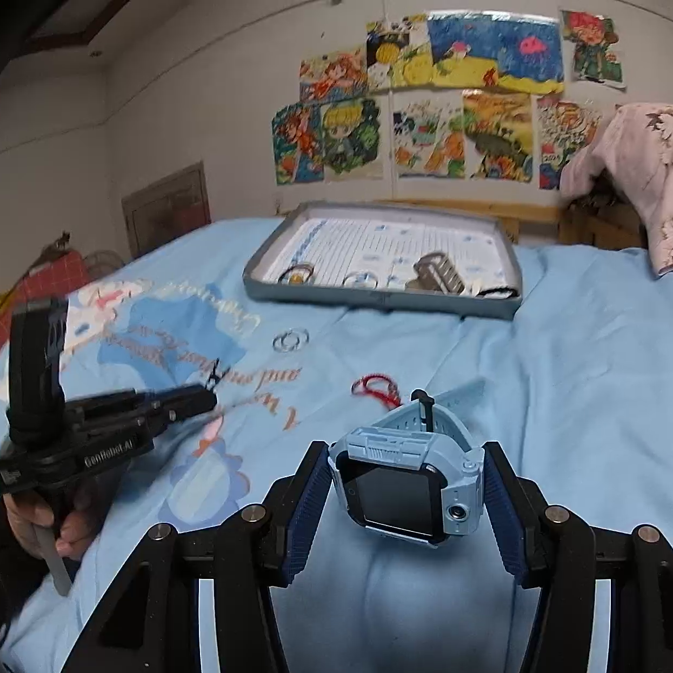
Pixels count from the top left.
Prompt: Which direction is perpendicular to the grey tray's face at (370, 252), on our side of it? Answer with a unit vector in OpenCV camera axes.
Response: (-0.09, -0.71, -0.70)

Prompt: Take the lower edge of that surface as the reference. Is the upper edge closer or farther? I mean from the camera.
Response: farther

